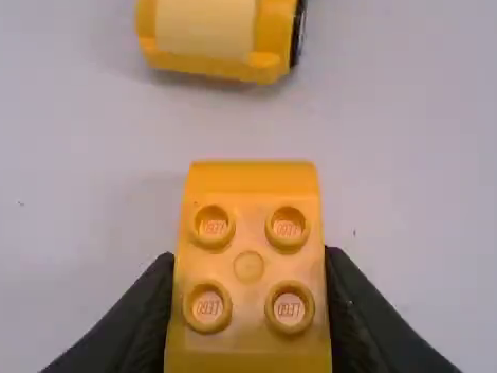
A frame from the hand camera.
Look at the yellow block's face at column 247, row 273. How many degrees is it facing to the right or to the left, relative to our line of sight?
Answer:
Left by 2°.
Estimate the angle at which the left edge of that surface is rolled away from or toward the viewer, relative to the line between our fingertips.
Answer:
Away by 2°.
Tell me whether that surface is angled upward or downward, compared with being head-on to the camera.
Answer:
Up.
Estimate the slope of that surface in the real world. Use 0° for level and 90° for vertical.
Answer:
4°.
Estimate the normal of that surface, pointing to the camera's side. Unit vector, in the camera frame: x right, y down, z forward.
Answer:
[-0.04, -0.34, -0.94]
